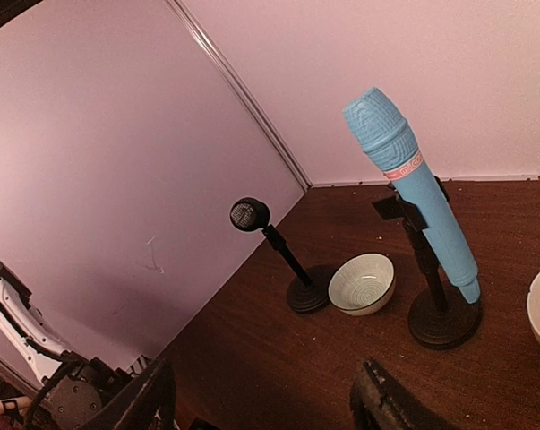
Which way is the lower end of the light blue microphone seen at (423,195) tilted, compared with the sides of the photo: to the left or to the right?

to the right

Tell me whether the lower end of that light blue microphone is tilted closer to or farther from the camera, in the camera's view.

farther from the camera

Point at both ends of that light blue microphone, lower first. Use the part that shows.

(477,301) and (357,98)

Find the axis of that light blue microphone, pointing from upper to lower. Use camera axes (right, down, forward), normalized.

(0.64, 0.74, 0.21)

